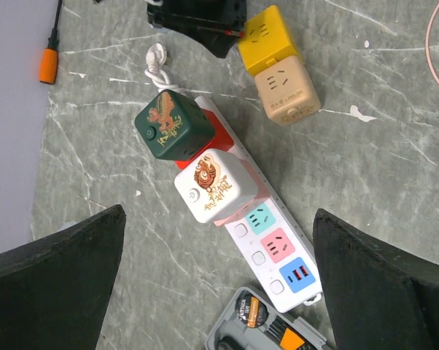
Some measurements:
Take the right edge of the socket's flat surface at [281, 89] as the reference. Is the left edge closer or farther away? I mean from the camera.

farther away

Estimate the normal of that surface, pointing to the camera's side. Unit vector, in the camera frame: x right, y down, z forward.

[-0.47, -0.07, -0.88]

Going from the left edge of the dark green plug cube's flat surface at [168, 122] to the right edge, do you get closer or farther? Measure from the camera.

closer

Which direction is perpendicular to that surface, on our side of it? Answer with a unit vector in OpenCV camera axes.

[-0.42, 0.00, -0.91]

